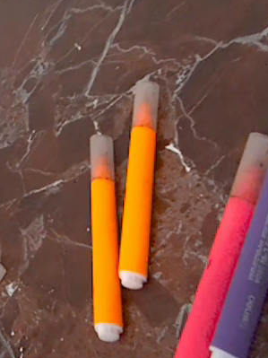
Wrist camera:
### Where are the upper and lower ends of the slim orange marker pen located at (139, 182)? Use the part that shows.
(148, 79) and (130, 288)

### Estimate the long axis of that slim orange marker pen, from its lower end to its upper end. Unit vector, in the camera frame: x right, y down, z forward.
[0.10, -0.88, 0.47]

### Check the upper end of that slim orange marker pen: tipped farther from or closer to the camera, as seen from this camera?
Farther

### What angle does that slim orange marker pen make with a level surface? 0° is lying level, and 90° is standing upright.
0 degrees

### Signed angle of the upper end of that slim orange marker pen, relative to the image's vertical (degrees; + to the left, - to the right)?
-5

